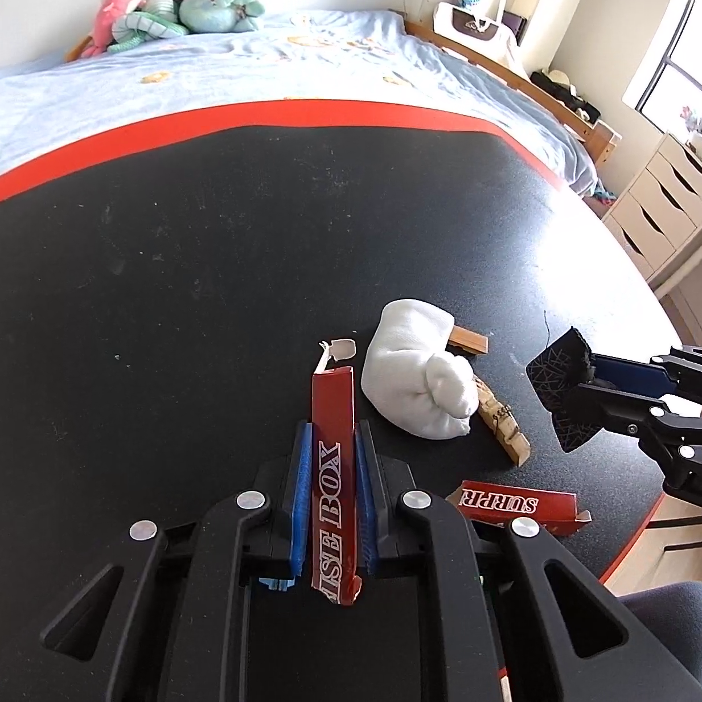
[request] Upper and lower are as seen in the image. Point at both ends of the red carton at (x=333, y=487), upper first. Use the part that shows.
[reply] (x=331, y=366) and (x=335, y=605)
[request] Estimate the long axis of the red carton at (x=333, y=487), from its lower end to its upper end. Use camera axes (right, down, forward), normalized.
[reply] [-0.04, -0.92, 0.40]
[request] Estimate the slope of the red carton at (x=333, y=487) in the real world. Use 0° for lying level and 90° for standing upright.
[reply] 4°.
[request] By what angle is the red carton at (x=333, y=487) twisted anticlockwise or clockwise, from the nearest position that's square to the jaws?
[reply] 1° anticlockwise.
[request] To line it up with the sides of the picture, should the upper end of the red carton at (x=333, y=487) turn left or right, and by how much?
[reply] Turn it 1° right.
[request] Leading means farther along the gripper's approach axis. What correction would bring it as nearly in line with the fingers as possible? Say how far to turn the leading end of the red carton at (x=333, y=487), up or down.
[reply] Turn it 50° down.
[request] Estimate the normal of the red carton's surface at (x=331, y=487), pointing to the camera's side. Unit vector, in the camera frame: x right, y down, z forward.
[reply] [-0.25, -0.38, -0.89]
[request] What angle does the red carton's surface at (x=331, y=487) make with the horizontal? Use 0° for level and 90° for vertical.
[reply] 27°.
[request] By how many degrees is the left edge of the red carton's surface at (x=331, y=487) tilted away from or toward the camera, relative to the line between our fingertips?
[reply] 18° away from the camera.
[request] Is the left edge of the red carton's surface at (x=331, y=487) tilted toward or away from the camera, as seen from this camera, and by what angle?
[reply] 18° away from the camera.
